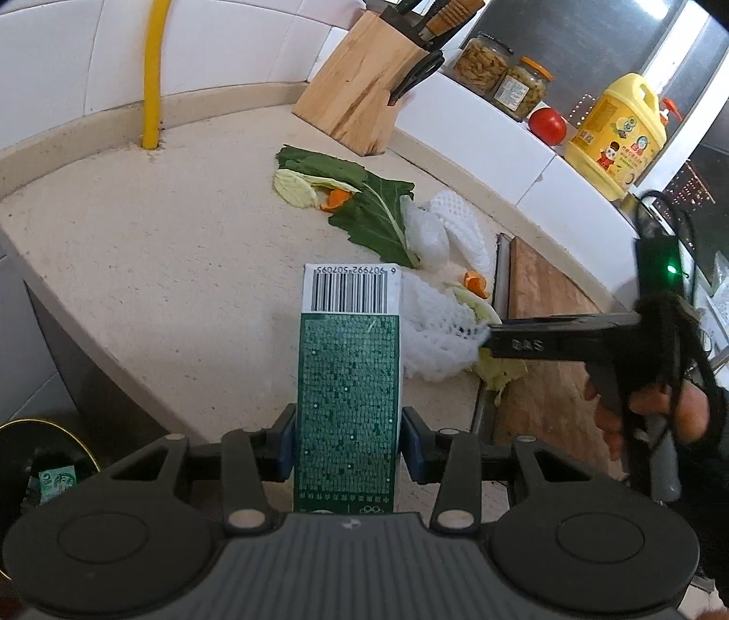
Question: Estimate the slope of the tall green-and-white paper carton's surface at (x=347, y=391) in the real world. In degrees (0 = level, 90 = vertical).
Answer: 42 degrees

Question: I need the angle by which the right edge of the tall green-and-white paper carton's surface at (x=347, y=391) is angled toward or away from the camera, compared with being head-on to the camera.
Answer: toward the camera by 3 degrees

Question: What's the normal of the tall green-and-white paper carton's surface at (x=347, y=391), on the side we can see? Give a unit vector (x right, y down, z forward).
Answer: [-0.01, -0.17, -0.99]

